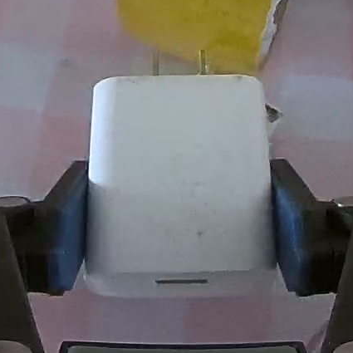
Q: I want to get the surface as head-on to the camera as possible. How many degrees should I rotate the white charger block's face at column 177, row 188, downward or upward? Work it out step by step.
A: Normal (right, down, forward): x=-0.08, y=-0.38, z=-0.92
Result: Turn it 21 degrees down
